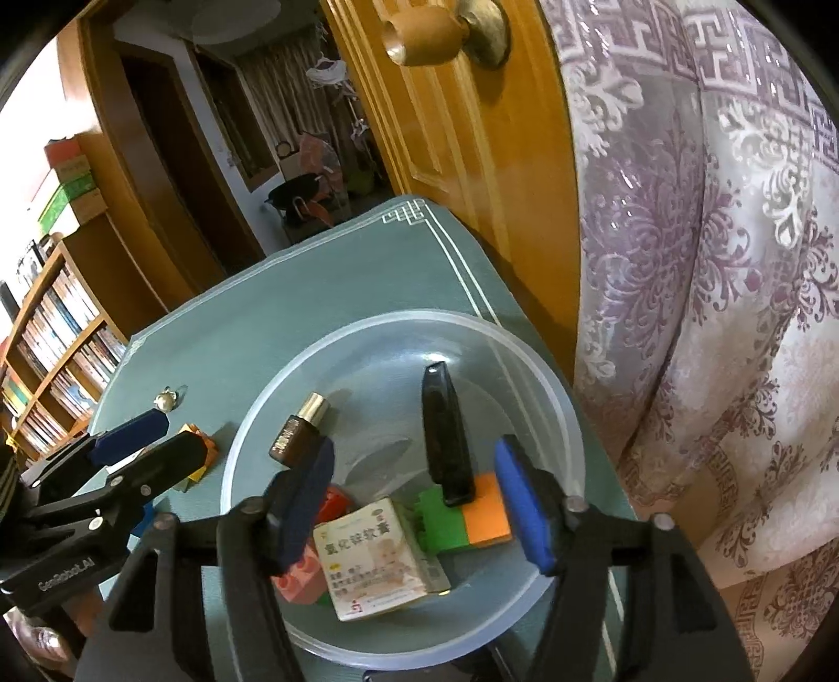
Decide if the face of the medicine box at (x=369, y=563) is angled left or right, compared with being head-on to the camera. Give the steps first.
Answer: Normal (right, down, forward): [-0.30, -0.64, -0.71]
Result: left
